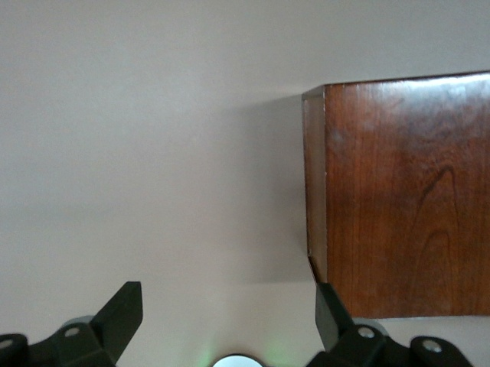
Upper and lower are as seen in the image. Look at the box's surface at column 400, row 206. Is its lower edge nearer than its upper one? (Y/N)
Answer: N
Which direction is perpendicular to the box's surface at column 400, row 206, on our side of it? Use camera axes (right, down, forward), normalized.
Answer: [-0.06, 0.23, -0.97]
